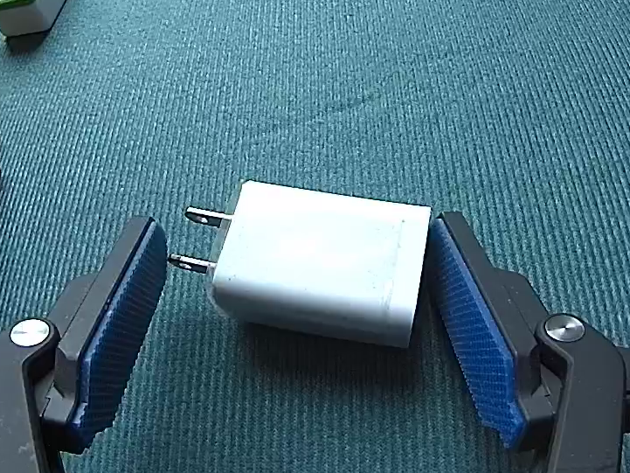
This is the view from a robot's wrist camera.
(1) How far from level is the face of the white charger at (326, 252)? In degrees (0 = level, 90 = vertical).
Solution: 6°
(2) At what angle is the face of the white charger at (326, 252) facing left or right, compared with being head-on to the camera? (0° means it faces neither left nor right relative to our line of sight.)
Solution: 4° left
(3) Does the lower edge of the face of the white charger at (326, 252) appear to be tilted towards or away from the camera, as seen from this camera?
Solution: towards
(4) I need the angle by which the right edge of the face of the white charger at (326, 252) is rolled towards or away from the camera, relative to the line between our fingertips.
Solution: 7° towards
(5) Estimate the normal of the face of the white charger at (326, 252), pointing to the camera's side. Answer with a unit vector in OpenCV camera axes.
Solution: (-0.09, -0.36, -0.93)
